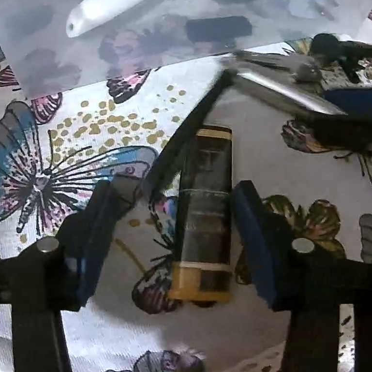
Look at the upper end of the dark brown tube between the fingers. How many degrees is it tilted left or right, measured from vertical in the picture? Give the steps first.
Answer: Ends: upper (212, 125); lower (196, 304)
Result: 5° right
